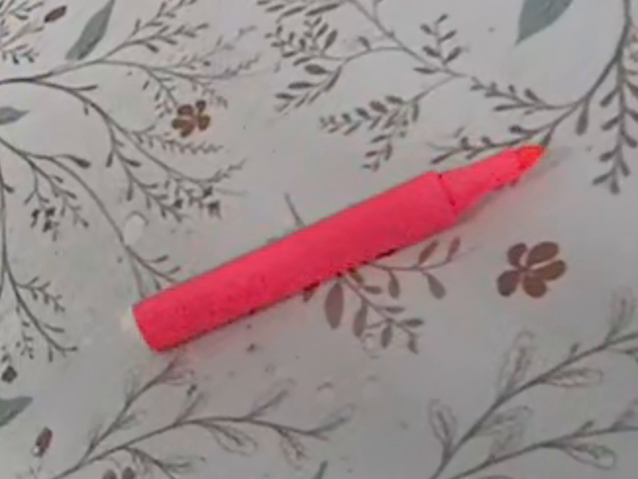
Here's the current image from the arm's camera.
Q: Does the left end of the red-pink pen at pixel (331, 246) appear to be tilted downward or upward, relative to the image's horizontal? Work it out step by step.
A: Ends: left (139, 332); right (544, 151)
Result: down
